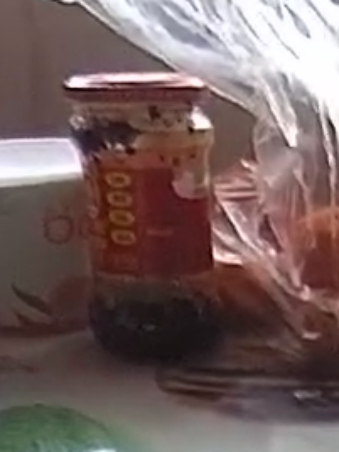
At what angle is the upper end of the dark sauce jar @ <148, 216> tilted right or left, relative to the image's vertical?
6 degrees left.
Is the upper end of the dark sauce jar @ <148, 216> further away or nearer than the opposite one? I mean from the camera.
Nearer.
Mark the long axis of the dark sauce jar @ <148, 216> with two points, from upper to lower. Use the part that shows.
<128, 70> and <161, 363>
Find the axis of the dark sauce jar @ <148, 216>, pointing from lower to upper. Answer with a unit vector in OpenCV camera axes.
(-0.05, -0.97, -0.24)
